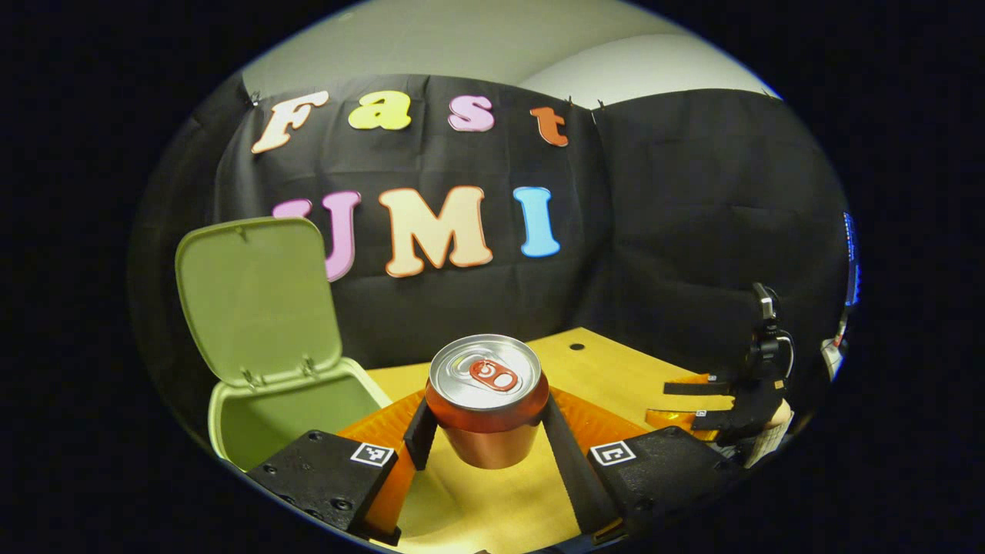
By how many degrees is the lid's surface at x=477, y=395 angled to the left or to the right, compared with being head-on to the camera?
7 degrees to the left
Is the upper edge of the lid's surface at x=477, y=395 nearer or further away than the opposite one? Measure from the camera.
further away
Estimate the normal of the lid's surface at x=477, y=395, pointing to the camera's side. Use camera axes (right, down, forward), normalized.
[-0.07, -0.77, -0.64]
